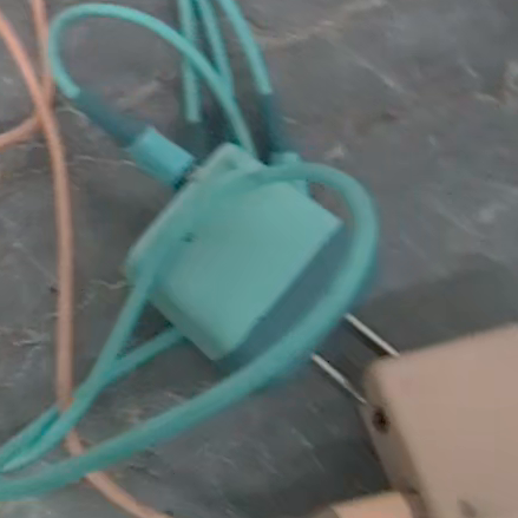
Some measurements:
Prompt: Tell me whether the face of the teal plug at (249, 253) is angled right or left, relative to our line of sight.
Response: Right.

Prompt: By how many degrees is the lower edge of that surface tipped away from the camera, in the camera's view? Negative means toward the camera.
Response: -14

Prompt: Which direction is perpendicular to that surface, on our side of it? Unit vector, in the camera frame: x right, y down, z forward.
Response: (0.19, -0.23, -0.95)

